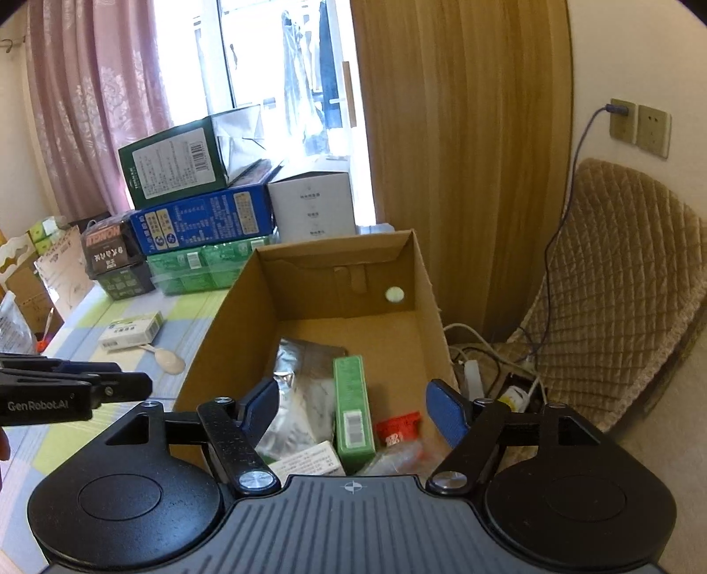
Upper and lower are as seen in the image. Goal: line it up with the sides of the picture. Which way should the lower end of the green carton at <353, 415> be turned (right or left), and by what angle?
turn it left by 5 degrees
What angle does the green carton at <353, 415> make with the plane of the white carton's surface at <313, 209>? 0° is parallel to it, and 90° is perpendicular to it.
87 degrees
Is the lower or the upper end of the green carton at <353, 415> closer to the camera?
lower
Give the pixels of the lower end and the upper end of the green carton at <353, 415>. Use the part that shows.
<358, 473> and <348, 356>
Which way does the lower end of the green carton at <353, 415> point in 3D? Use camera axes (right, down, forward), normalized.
[0.07, 0.55, -0.83]
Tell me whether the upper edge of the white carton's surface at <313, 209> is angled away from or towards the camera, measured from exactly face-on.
towards
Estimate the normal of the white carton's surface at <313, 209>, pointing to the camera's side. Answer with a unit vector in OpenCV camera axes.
[0.02, 0.55, -0.83]
